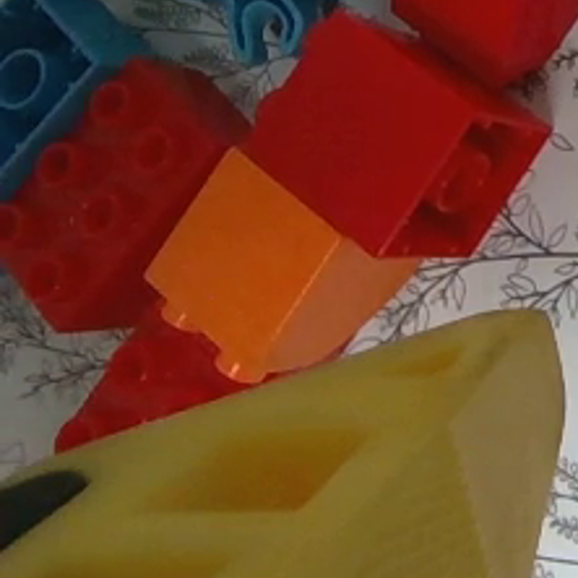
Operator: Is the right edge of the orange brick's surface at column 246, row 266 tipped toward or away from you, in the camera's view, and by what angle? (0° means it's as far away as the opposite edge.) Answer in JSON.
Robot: {"direction": "toward", "degrees": 40}
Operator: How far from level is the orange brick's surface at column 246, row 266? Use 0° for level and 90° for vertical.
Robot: 1°
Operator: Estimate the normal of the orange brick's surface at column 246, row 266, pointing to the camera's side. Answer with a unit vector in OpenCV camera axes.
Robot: (-0.62, 0.01, -0.78)
